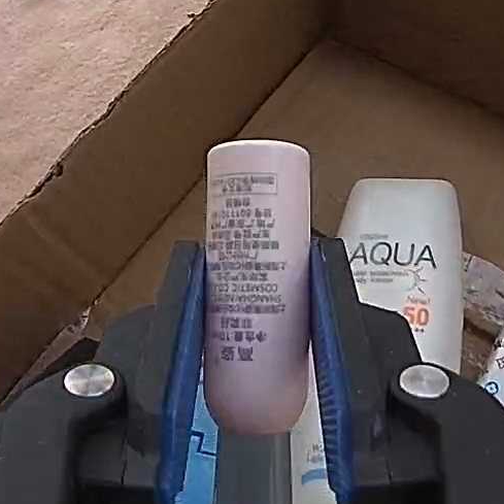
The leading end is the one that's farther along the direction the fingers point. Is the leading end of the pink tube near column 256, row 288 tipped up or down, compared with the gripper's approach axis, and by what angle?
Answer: up by 58 degrees
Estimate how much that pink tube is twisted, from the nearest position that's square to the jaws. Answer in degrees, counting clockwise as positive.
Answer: 3
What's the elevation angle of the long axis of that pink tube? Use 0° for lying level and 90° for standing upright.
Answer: 18 degrees
